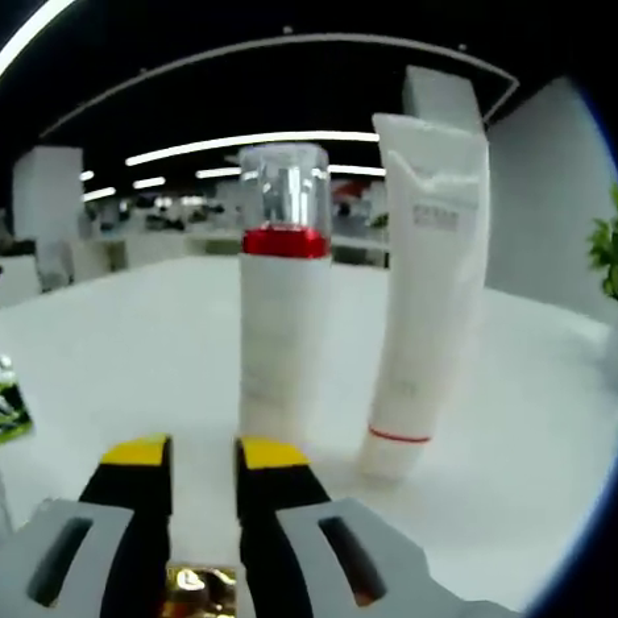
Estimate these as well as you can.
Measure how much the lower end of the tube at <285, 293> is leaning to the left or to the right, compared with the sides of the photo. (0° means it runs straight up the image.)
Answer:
to the left by 3°
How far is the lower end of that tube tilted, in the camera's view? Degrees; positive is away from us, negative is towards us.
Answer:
12
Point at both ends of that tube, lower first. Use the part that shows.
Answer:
<268, 442> and <286, 143>
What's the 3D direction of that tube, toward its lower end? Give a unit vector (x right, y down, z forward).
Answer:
x=-0.09, y=0.97, z=0.20
